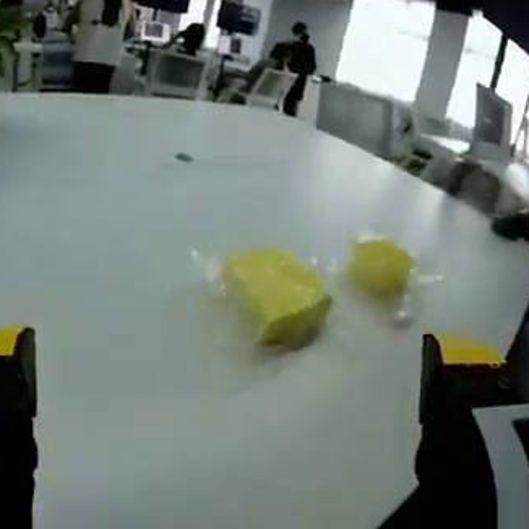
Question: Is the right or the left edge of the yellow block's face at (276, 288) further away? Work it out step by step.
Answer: Normal (right, down, forward): [0.19, -0.77, -0.61]
Result: the right edge

